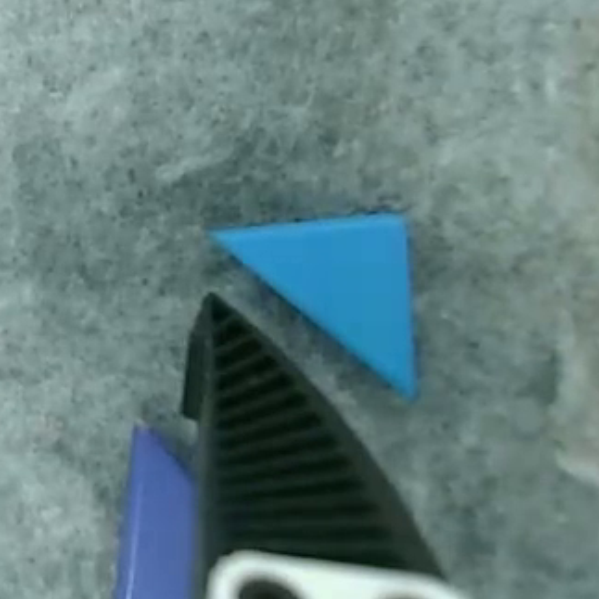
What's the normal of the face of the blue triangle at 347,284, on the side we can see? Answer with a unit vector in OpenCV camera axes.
x=0.17, y=0.15, z=-0.97
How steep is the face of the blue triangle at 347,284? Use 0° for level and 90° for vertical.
5°
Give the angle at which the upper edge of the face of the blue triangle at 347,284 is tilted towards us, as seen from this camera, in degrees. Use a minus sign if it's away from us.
8
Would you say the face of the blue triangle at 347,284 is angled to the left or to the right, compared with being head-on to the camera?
to the right
